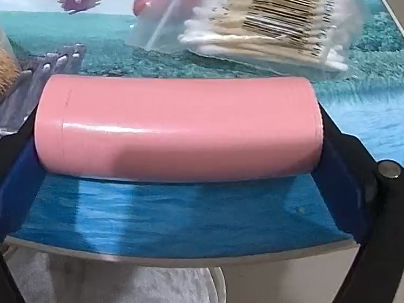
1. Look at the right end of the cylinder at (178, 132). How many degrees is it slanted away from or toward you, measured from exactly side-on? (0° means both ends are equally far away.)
away by 1°
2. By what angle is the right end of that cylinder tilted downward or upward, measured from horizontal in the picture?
0°
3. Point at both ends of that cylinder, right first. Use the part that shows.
(322, 124) and (34, 124)
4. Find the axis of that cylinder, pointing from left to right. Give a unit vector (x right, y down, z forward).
x=1.00, y=-0.02, z=0.09
